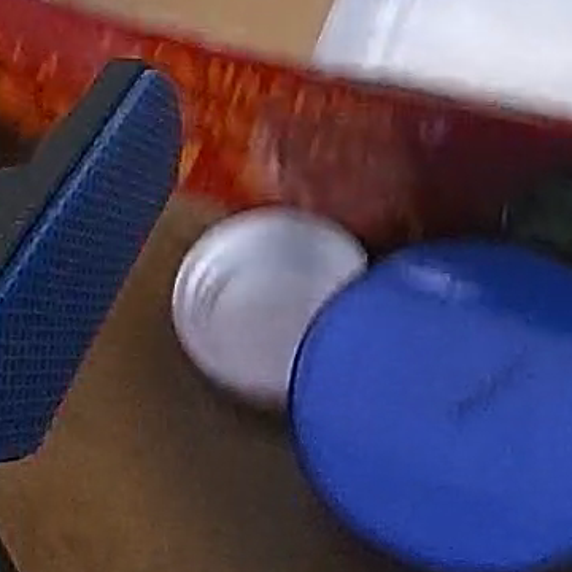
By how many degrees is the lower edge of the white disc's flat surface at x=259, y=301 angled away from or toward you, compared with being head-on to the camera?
toward by 22°
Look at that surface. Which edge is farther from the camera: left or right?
left
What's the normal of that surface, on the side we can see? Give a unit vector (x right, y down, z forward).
x=-0.19, y=-0.38, z=-0.90
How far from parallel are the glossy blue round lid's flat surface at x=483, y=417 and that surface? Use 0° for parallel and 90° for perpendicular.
8°
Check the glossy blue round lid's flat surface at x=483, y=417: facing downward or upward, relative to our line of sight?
up
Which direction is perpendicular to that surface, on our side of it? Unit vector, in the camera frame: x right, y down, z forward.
x=-0.06, y=-0.41, z=-0.91
